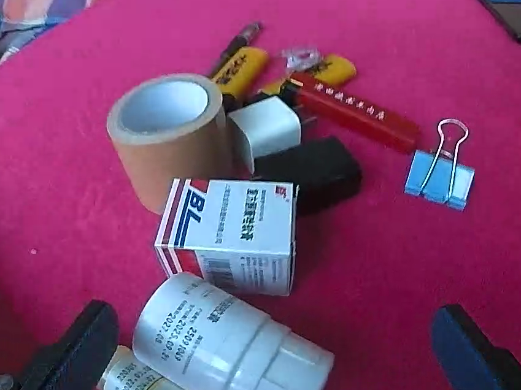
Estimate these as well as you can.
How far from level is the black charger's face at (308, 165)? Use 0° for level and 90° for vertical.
1°
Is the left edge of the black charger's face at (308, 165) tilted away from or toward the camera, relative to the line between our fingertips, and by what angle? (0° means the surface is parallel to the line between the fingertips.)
2° away from the camera
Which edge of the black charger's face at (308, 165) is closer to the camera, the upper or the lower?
the lower edge
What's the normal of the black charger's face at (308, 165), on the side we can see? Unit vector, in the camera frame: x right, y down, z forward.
x=-0.04, y=-0.65, z=-0.76
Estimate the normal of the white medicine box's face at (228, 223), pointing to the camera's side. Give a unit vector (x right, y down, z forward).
x=-0.02, y=-0.64, z=-0.77
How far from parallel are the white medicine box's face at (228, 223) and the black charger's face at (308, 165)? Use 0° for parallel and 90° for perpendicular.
2°
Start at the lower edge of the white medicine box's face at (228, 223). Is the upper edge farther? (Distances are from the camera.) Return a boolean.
true
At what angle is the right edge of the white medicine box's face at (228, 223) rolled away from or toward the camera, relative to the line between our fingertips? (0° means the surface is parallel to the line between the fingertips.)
0°
